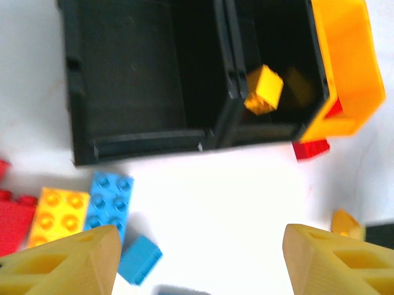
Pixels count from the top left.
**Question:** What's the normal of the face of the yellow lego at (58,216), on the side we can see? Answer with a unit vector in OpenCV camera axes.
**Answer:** (0.48, -0.15, -0.86)

